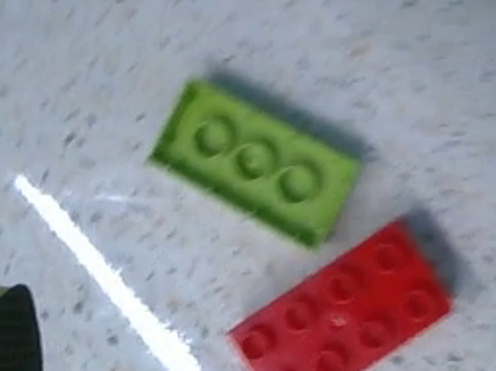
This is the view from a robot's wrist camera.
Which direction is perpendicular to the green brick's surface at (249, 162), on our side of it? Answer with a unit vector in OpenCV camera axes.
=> [-0.25, -0.01, -0.97]
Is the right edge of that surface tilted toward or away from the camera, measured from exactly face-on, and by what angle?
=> 14 deg toward
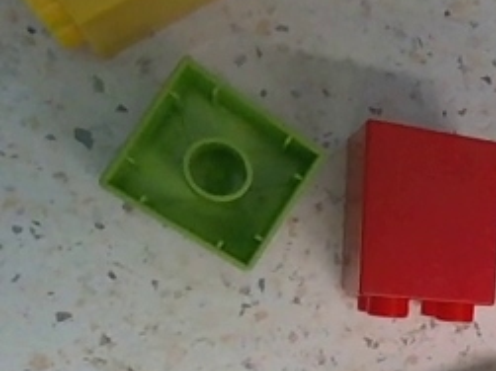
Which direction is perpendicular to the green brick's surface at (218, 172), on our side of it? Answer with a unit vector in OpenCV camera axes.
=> [0.04, -0.14, -0.99]
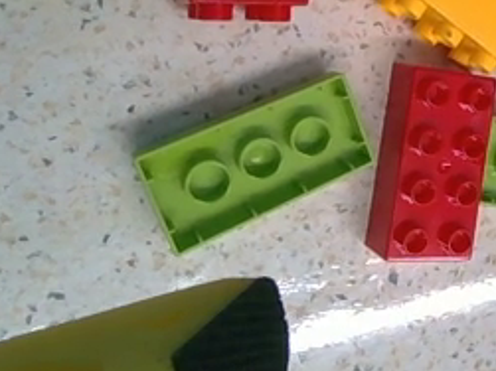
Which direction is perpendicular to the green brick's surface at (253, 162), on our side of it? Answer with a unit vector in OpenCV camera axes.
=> [0.19, 0.18, -0.96]
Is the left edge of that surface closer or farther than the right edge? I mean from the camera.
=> Closer
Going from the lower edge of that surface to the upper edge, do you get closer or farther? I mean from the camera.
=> Closer
